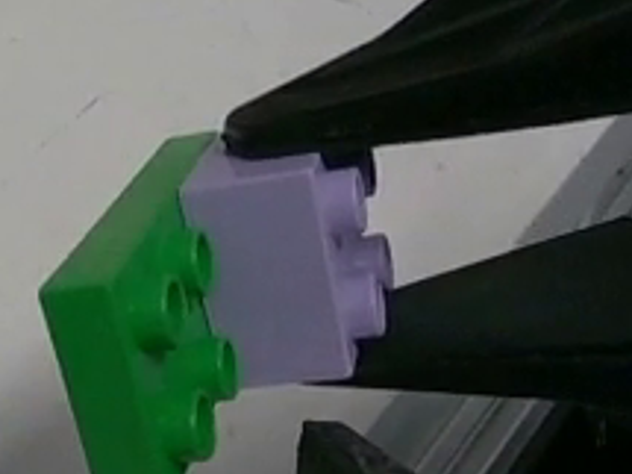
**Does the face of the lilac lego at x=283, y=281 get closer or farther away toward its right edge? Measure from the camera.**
closer

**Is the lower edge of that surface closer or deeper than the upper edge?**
deeper

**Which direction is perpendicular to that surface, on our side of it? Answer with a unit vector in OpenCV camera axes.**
x=-0.11, y=0.33, z=-0.94

